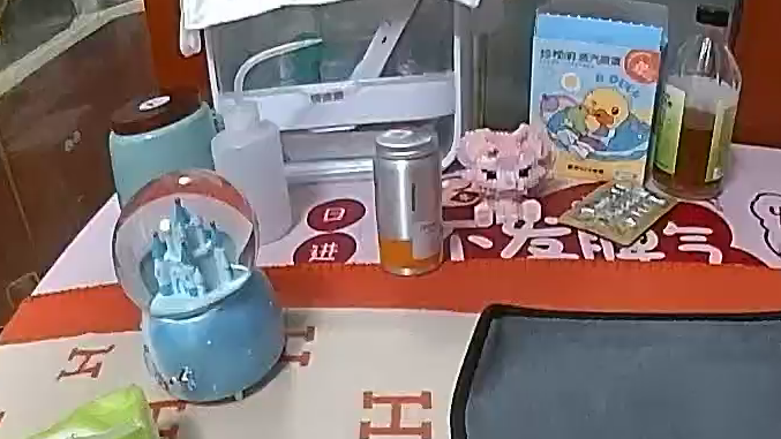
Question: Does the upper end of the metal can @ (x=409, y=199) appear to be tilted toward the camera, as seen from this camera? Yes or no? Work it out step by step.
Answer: Ends: upper (x=406, y=125); lower (x=413, y=274)
Axis, lower to upper (right, down, forward): x=-0.08, y=-0.92, z=-0.38
Result: Yes

